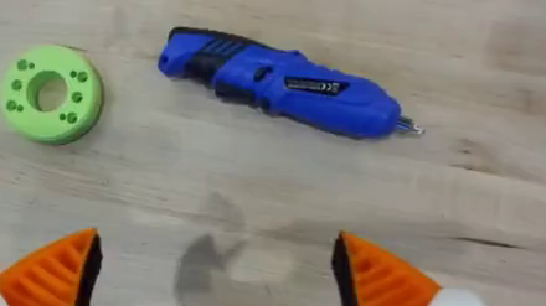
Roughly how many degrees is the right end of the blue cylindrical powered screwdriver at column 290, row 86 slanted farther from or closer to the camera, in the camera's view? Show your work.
Ends: right column 423, row 133; left column 163, row 42
Axis, left to right (right, down, forward): (0.93, 0.36, -0.07)
Result: Closer to the camera by 5°

